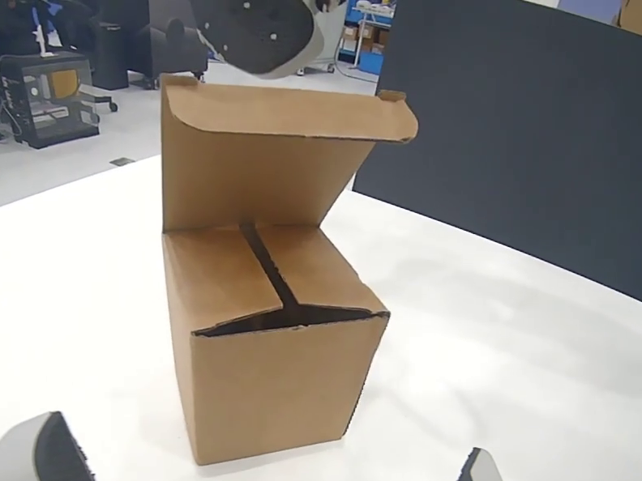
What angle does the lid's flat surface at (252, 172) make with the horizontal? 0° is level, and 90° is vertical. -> 54°
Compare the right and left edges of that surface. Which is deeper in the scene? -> right
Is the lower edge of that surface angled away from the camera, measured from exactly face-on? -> yes
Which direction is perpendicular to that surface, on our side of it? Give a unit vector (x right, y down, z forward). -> x=0.20, y=0.88, z=-0.42
